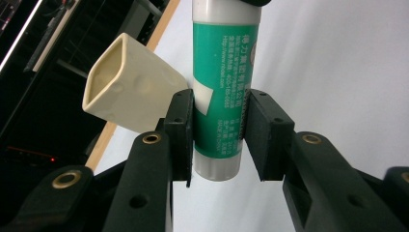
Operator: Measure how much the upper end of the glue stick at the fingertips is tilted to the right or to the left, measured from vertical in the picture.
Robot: 4° right.
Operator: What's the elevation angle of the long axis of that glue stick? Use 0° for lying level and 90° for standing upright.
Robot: 37°.
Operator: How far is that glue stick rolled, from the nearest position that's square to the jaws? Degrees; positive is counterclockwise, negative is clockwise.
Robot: -2
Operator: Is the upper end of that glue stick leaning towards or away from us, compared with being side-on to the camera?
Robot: Towards.
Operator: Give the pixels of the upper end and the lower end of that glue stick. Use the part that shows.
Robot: (x=227, y=0) and (x=214, y=180)
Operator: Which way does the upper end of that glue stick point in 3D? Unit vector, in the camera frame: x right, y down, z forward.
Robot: [0.03, -0.91, -0.42]
